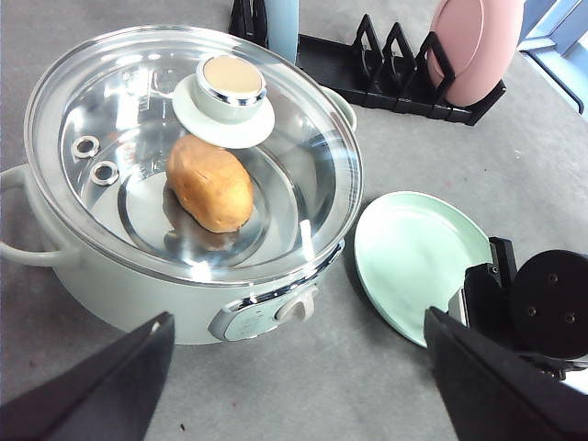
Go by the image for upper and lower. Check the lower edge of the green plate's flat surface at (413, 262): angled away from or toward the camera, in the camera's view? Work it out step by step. Normal (right, down, forward): (0.31, -0.53, -0.79)
Result: Toward.
